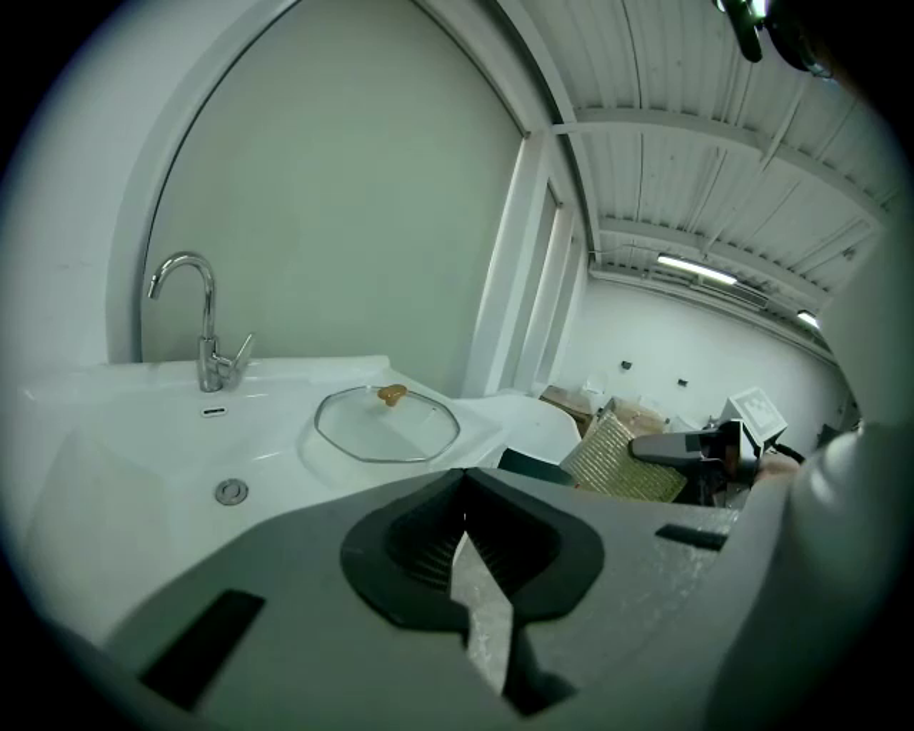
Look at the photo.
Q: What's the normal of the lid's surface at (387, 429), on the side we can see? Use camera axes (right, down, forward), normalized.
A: [0.15, -0.95, -0.28]
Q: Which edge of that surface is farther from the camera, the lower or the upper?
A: upper
